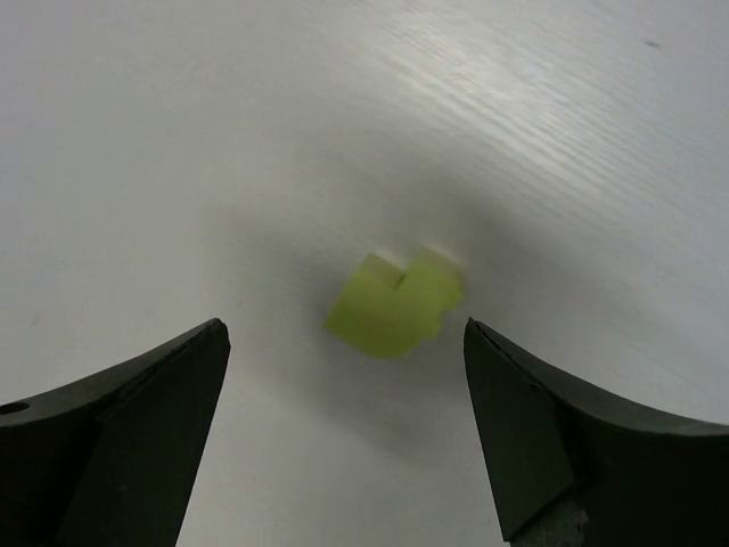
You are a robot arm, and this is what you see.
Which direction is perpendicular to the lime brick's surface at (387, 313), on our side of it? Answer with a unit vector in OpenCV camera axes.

(-0.21, 0.27, -0.94)

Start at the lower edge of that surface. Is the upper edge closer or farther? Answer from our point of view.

closer

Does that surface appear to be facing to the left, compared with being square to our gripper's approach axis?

yep

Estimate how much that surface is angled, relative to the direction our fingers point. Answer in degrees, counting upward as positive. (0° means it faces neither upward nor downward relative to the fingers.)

34

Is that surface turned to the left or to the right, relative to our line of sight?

left

